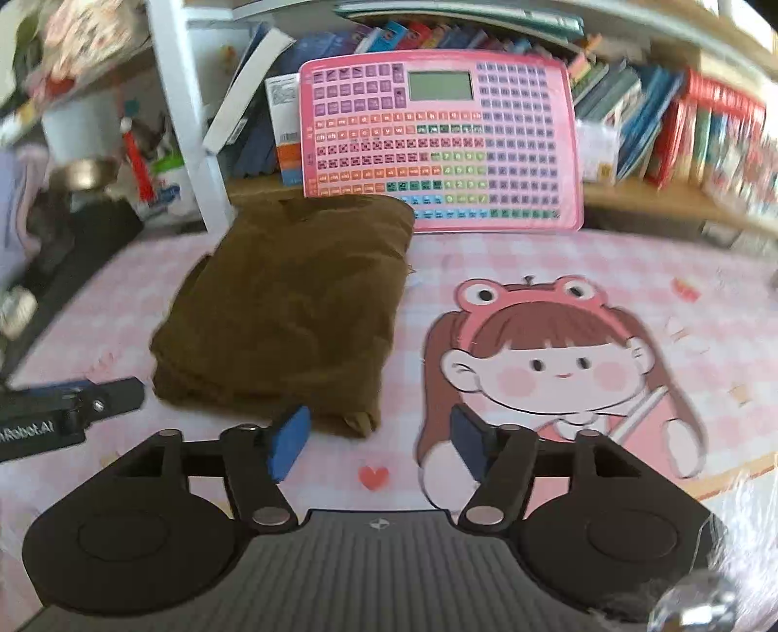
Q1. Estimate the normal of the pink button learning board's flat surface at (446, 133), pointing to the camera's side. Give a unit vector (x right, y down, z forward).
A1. [-0.04, 0.26, -0.97]

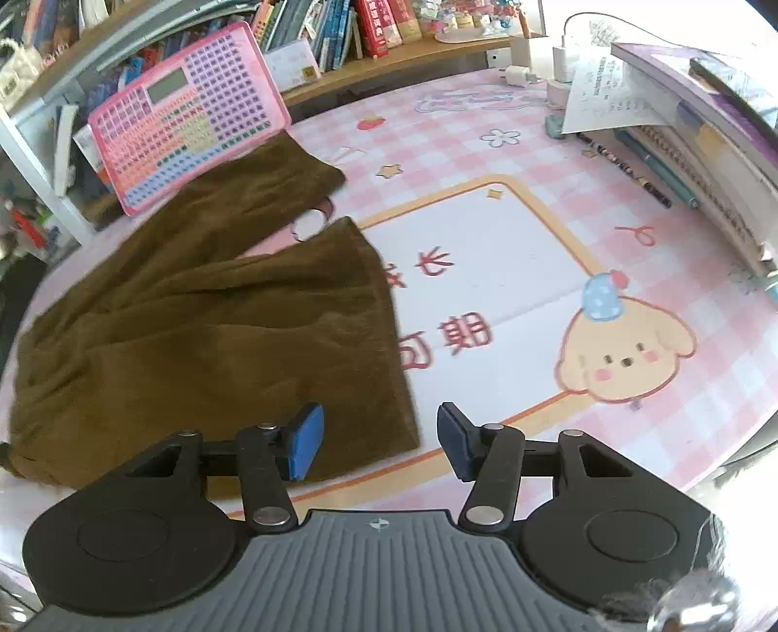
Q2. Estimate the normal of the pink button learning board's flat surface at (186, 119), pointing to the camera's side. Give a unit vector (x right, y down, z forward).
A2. [0.20, 0.39, -0.90]

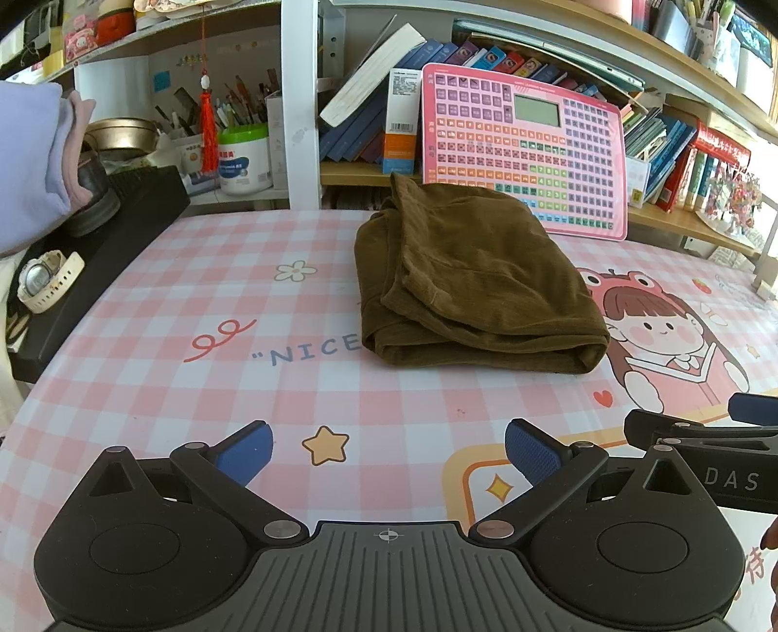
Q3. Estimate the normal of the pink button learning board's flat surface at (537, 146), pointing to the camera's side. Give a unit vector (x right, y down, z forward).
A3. [0.11, 0.20, -0.97]

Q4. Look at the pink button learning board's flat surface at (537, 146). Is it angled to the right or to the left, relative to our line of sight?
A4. right

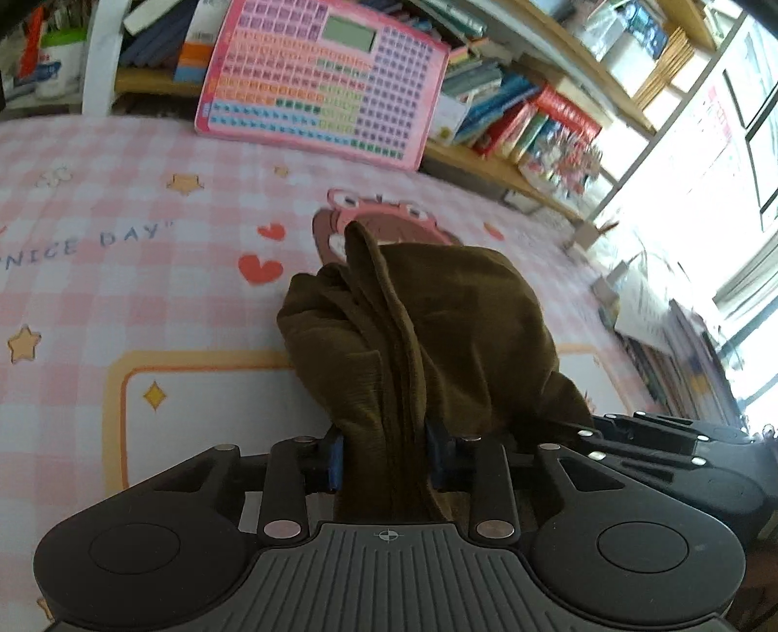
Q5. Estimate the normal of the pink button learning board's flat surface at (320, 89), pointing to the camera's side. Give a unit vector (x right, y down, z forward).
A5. [0.50, 0.42, -0.75]

